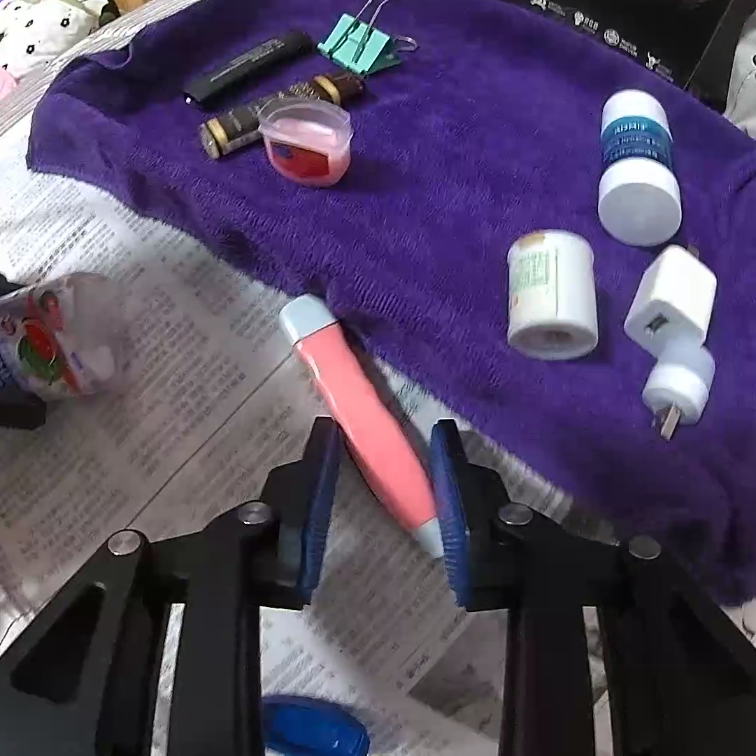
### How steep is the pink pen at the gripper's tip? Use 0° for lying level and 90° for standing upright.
3 degrees.

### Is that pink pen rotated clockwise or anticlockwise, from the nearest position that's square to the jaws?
Anticlockwise.

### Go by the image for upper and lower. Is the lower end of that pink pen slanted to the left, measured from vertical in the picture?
Nope.

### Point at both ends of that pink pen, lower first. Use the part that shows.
x=444, y=555 and x=299, y=297

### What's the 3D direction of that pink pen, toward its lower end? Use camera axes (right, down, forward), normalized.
[0.49, 0.85, -0.19]

